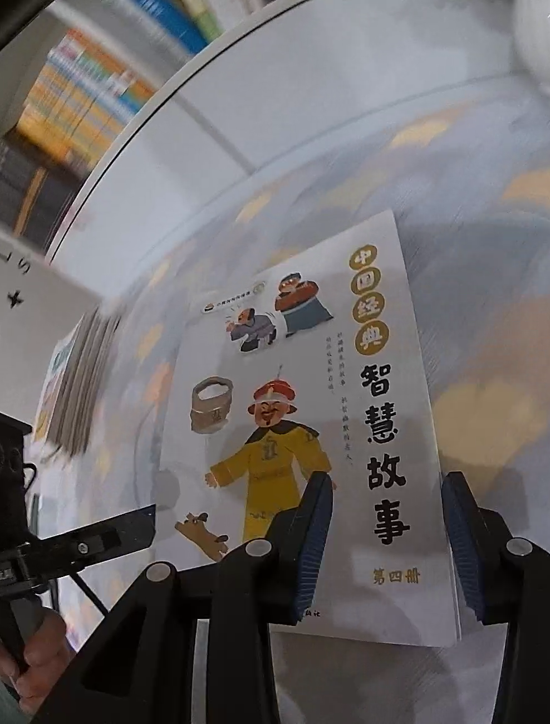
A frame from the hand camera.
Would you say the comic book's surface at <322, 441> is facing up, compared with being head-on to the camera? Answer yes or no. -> yes
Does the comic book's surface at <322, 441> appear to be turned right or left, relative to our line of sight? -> left
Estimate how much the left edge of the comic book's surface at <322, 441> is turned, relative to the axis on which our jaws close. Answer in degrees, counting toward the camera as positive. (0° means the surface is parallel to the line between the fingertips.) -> -23
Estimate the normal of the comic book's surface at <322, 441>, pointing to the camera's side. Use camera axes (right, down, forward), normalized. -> (-0.62, -0.45, -0.65)
